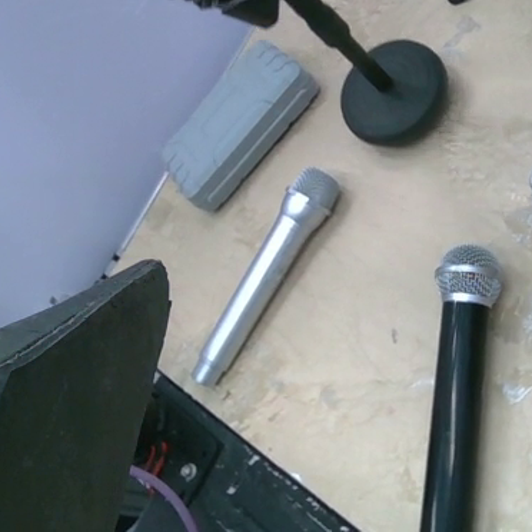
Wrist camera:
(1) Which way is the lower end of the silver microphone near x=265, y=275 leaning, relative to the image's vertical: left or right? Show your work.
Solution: Ends: lower x=200, y=383; upper x=326, y=173
Result: left
